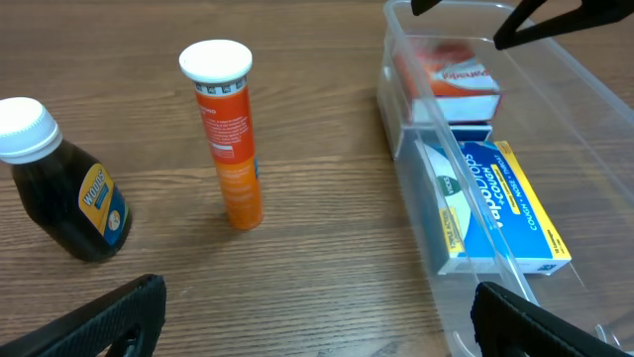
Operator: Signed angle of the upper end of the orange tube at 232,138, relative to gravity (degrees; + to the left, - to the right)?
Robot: 1
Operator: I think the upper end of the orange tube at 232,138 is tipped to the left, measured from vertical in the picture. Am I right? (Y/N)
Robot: Y
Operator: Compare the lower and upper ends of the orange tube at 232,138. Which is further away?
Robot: The lower end
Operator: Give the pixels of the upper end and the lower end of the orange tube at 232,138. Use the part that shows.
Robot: 211,40 and 252,228
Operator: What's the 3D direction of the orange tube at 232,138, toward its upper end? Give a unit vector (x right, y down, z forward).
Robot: (0.04, -0.65, -0.76)
